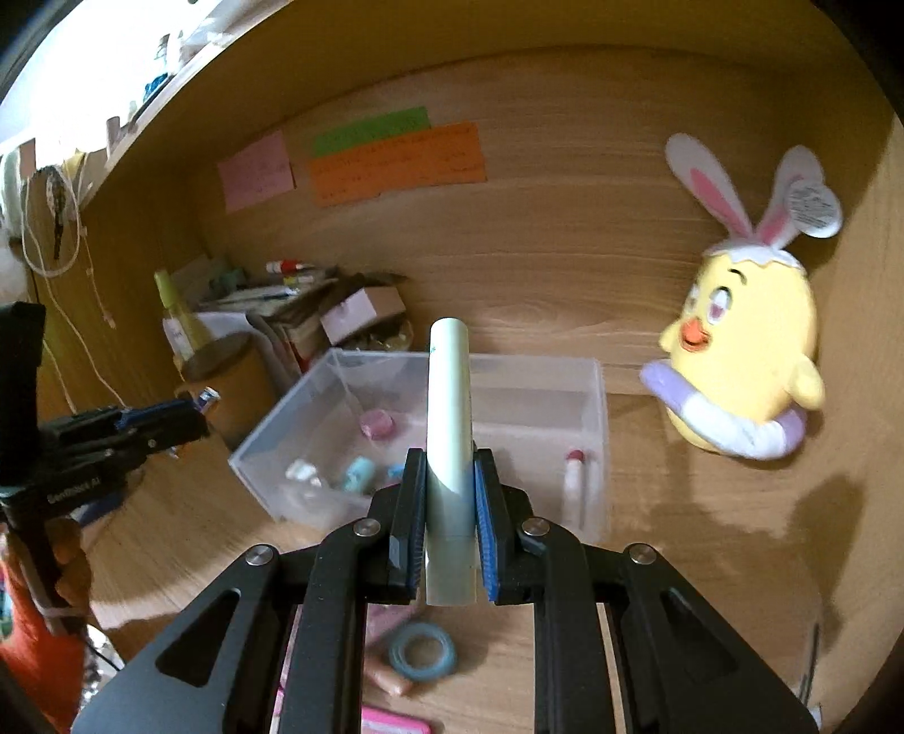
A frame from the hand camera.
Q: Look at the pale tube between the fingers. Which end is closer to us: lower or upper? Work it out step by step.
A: Ends: lower x=451, y=605; upper x=449, y=318
Axis, upper to lower (right, down, forward): [0.01, 0.85, -0.52]
Result: the lower end
